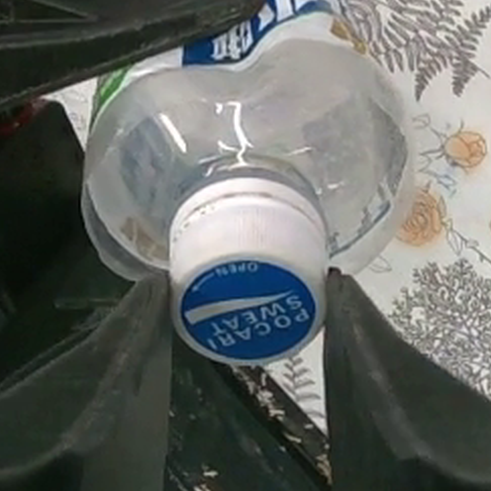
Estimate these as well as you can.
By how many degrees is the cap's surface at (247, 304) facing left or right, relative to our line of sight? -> 2° right
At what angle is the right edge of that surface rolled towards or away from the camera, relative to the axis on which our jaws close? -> 2° away from the camera
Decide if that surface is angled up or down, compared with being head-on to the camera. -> down
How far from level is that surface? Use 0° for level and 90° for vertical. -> 41°
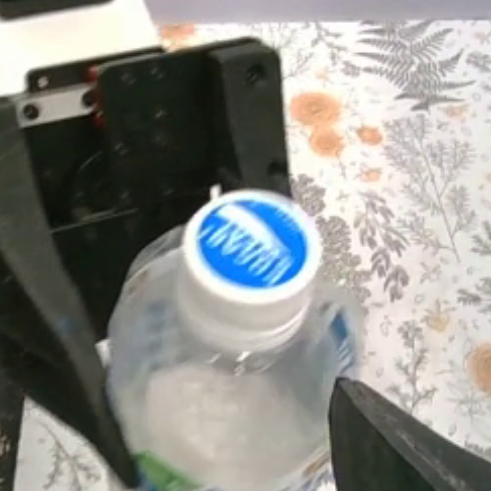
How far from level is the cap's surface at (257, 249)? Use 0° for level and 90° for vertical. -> 3°
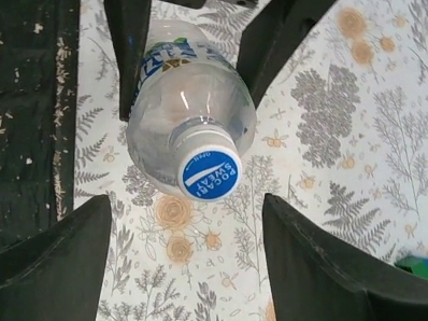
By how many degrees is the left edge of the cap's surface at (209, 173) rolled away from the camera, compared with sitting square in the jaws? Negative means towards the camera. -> -10
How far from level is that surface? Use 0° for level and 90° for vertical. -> 31°
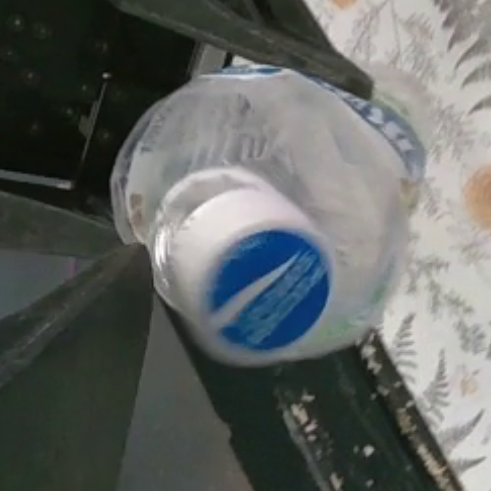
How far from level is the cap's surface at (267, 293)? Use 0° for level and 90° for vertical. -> 52°
